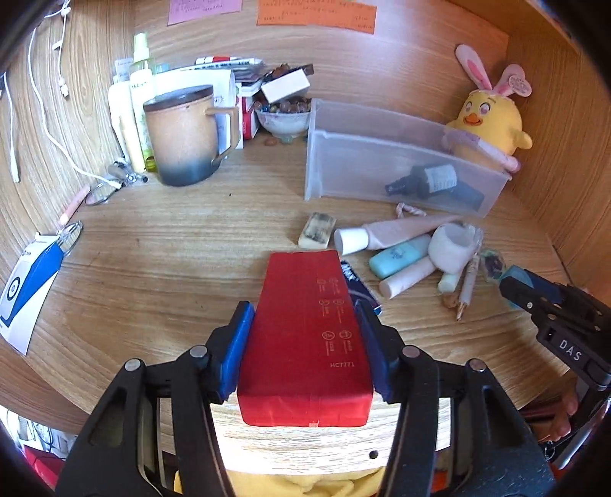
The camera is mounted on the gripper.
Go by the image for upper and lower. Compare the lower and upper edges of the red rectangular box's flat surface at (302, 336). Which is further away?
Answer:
upper
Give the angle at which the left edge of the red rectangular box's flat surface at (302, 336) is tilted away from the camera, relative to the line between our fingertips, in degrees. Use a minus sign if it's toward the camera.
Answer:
2
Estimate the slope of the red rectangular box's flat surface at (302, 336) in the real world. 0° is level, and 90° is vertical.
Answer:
24°
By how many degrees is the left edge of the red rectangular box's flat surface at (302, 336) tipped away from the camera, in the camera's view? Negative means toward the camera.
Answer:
2
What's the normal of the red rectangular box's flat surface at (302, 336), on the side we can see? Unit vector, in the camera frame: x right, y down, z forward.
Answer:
(-0.02, -0.92, -0.40)
